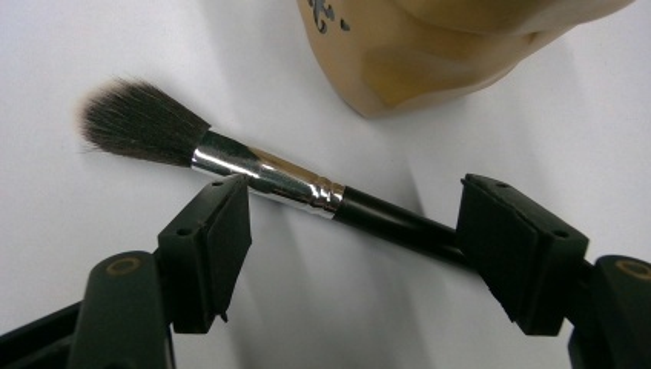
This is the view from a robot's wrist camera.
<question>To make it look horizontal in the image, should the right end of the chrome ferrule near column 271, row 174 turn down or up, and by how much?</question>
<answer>turn it up by 24°</answer>
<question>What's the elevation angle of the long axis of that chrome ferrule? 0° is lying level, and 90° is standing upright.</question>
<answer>0°</answer>
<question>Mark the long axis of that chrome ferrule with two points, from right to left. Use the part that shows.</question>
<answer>column 339, row 205 and column 198, row 142</answer>
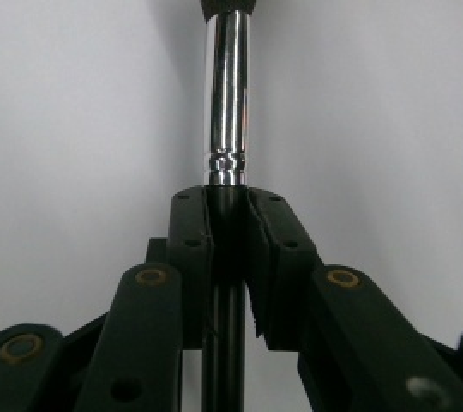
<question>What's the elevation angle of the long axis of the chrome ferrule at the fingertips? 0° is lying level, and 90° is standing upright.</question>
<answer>2°</answer>
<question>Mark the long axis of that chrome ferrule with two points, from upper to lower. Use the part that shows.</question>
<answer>column 231, row 11 and column 223, row 185</answer>
